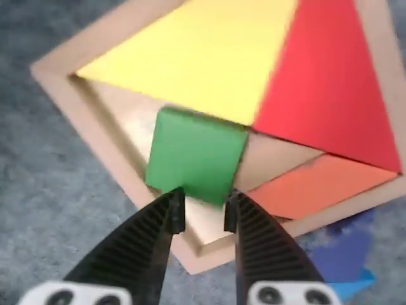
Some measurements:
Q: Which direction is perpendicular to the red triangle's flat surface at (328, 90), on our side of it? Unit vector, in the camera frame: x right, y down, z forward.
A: x=0.04, y=0.44, z=-0.90
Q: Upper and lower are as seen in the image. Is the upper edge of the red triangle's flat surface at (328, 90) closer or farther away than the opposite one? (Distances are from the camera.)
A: closer
